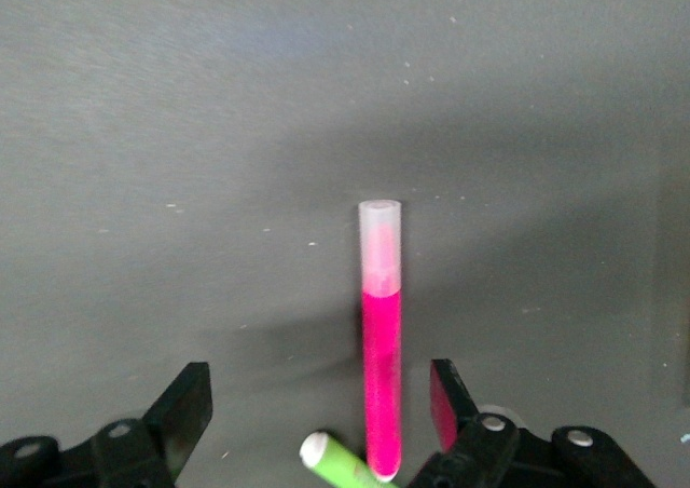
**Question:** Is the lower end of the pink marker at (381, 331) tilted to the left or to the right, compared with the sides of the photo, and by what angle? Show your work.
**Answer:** Ends: lower (383, 481); upper (380, 200)
Result: 1 degree to the right.

